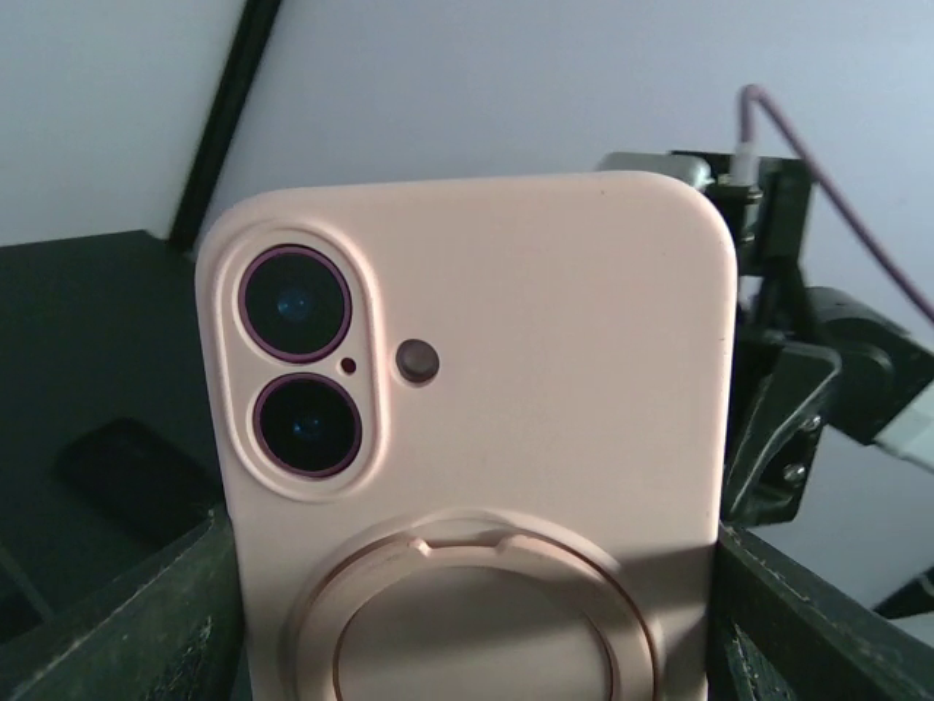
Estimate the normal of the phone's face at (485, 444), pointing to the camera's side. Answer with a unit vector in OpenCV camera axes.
x=-0.04, y=0.16, z=-0.99
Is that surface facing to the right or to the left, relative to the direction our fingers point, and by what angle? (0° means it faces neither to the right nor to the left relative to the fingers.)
Left by 1°
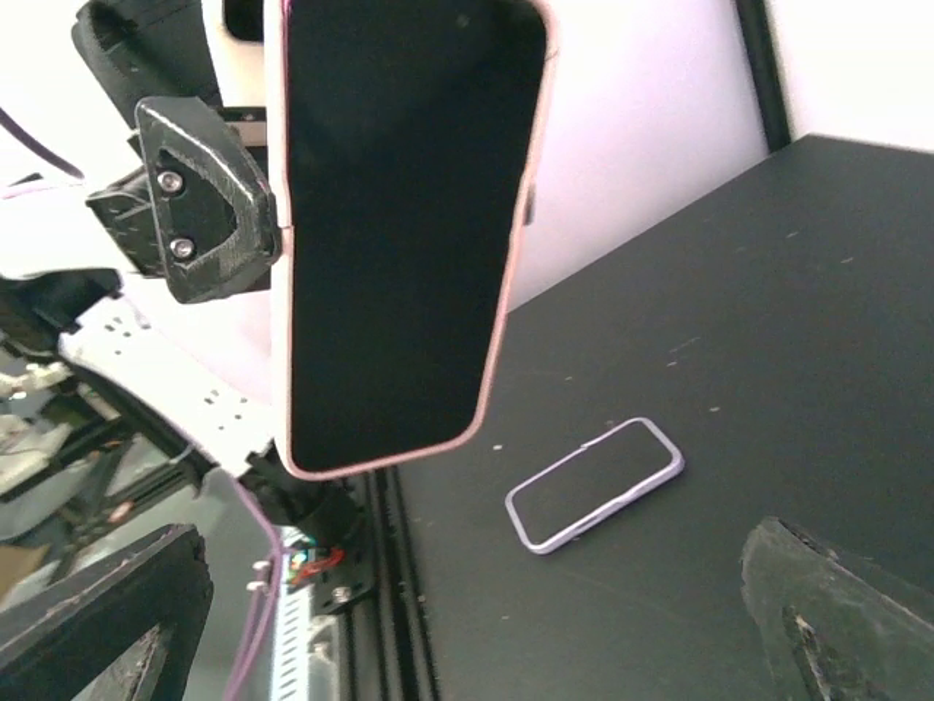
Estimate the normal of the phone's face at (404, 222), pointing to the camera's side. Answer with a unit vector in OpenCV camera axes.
x=0.31, y=0.46, z=-0.83
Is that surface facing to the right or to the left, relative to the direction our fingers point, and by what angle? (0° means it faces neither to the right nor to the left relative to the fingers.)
Right by 18°
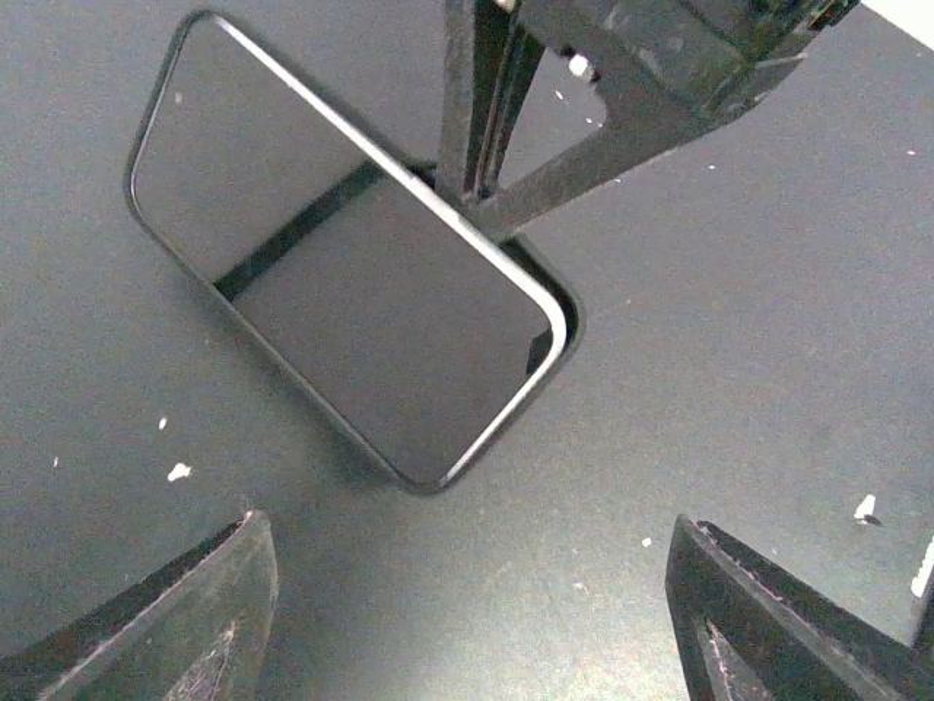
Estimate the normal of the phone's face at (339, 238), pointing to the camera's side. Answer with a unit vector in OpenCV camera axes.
x=-0.33, y=0.12, z=-0.94
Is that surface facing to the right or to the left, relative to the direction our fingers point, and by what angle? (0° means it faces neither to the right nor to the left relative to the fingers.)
Left by 19°
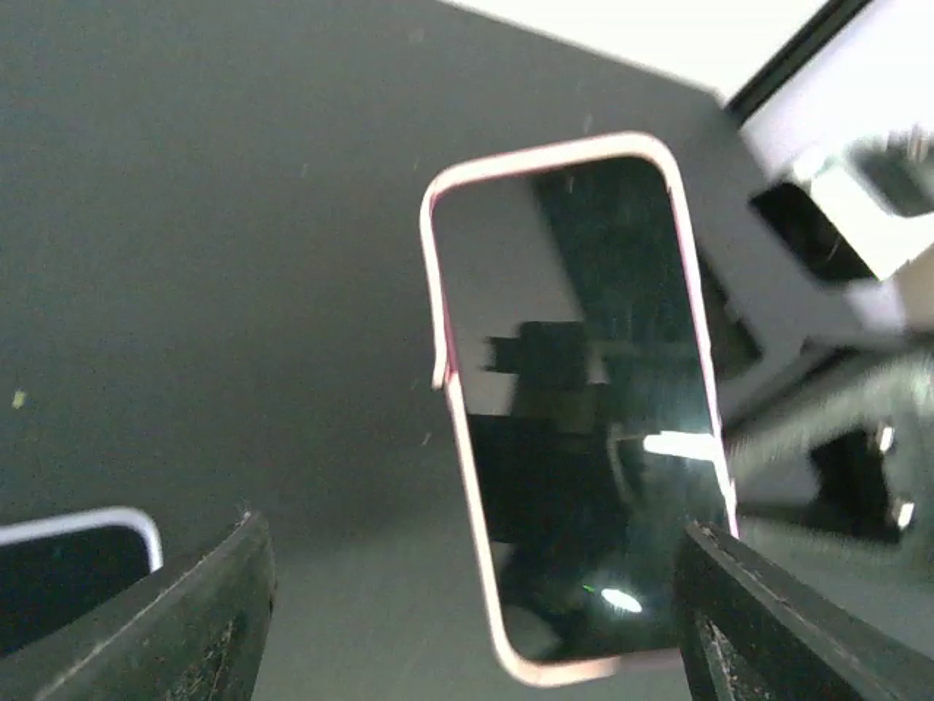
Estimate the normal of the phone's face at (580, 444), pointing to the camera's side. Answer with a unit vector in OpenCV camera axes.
x=-0.06, y=-0.03, z=-1.00
